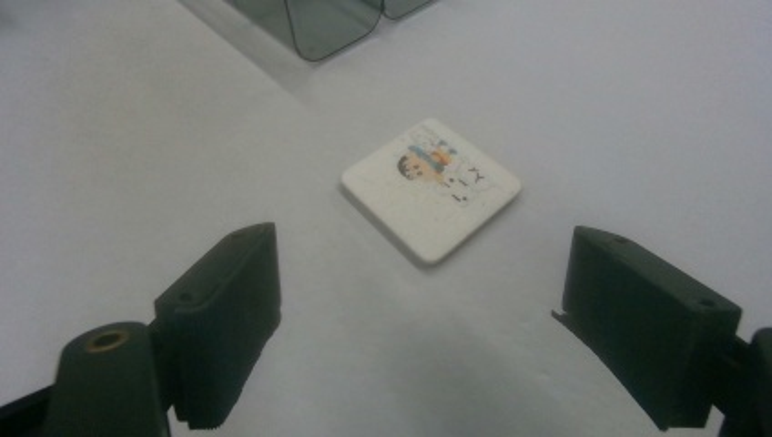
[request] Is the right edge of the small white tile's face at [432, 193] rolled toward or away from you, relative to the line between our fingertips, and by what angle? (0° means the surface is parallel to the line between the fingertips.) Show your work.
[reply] Normal (right, down, forward): [0.00, -0.54, -0.84]
Line between the fingertips: [1.00, 0.01, 0.01]
Result: Toward me by 1°.
